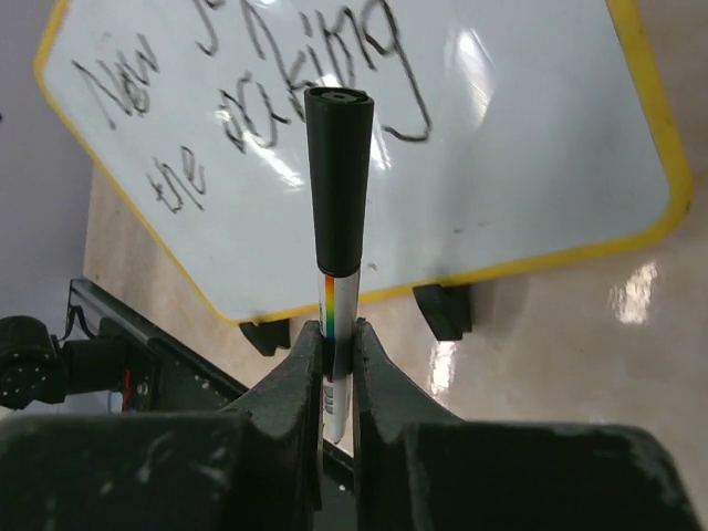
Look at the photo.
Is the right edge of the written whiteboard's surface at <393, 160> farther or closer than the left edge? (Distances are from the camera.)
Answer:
closer
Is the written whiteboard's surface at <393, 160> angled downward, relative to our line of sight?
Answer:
yep
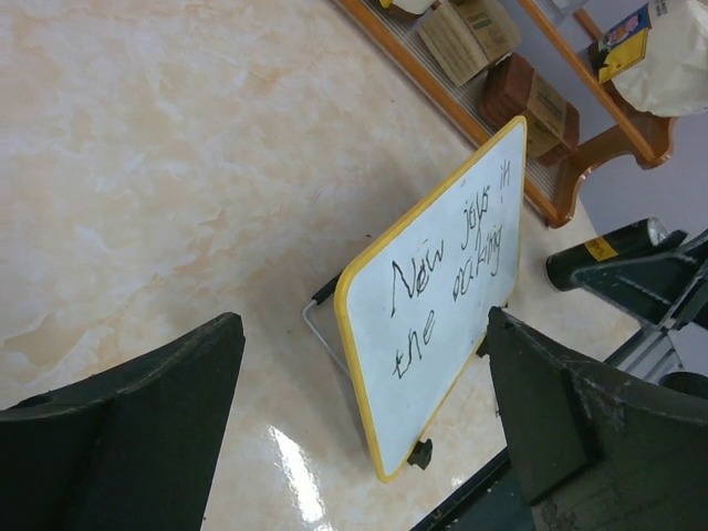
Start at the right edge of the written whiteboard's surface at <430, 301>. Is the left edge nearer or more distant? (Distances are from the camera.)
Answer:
nearer
